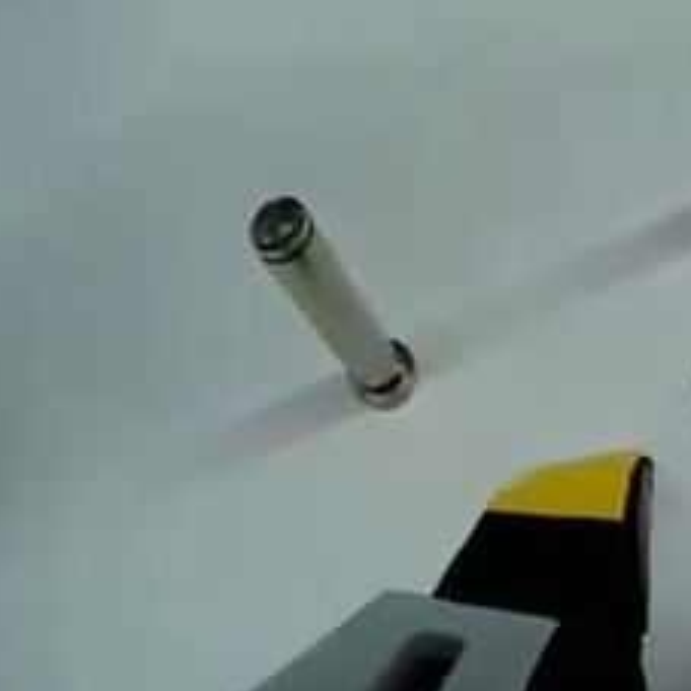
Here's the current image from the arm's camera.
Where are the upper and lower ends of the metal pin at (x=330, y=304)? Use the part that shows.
(x=265, y=203) and (x=404, y=399)
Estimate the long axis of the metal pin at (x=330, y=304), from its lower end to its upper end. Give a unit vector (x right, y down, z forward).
[-0.38, -0.44, -0.81]
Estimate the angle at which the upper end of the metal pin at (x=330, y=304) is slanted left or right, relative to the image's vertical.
left by 35 deg
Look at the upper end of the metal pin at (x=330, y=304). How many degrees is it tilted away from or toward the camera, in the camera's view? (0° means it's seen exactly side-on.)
toward the camera by 53 deg
